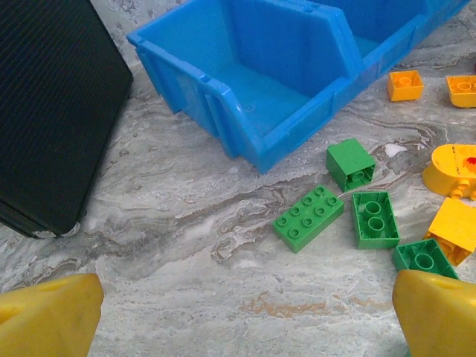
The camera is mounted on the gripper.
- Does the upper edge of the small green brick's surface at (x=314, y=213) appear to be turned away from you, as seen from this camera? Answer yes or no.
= yes
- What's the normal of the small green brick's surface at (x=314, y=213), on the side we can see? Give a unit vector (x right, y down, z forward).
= [-0.22, -0.58, -0.78]
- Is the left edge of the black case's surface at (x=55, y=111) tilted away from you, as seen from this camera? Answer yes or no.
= no
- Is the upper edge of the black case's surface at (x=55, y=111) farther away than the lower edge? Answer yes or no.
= yes
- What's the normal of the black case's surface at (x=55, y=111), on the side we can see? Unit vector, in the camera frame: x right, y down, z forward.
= [0.98, -0.12, -0.18]
